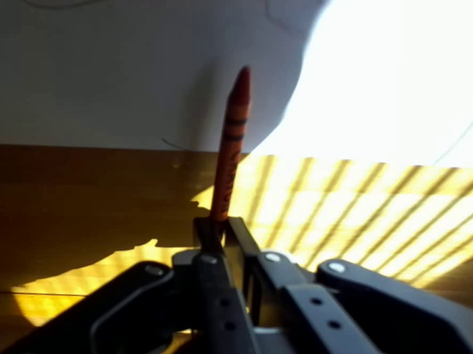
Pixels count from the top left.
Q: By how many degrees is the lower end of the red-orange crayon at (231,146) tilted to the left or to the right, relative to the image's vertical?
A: 10 deg to the left.
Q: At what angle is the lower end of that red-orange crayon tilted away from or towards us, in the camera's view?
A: 36 deg away from us.
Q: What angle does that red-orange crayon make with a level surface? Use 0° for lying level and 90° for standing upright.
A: 13 deg.
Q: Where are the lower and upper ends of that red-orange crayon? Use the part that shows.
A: (218,221) and (245,66)
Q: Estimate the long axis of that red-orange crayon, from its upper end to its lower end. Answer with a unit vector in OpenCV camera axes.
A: (-0.14, 0.76, 0.63)
